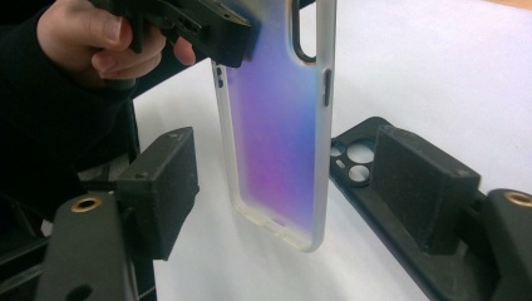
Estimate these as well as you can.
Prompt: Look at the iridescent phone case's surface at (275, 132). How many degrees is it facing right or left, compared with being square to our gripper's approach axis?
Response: Left by 41°.

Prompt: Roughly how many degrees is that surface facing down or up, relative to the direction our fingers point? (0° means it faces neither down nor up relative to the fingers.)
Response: Down by 17°.

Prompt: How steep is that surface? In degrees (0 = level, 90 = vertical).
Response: 68°.

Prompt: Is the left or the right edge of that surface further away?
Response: The left edge.

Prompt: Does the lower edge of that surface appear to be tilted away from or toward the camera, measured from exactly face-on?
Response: Away from the camera.

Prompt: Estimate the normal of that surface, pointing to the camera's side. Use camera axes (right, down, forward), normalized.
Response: x=-0.63, y=0.44, z=-0.64

